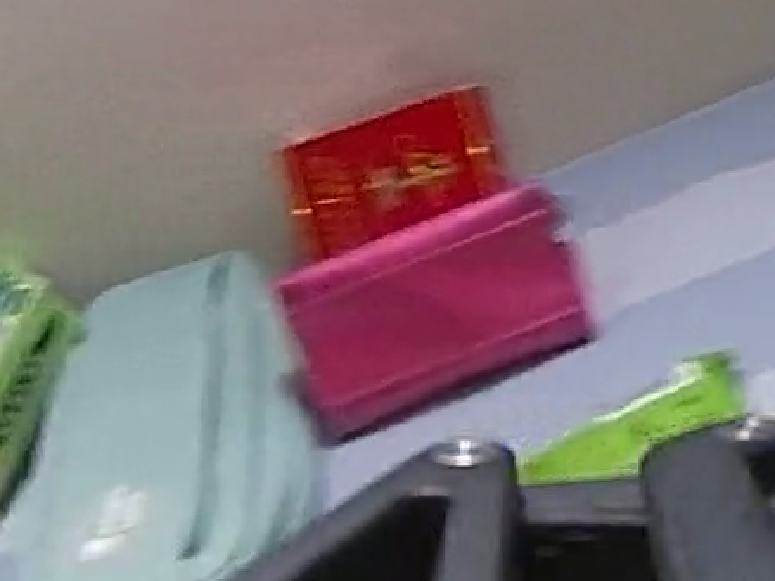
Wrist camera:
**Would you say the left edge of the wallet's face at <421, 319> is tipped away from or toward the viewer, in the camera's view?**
away

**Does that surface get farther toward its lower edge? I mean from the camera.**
yes

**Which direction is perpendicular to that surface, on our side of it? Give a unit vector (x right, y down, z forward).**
[-0.20, 0.18, -0.96]

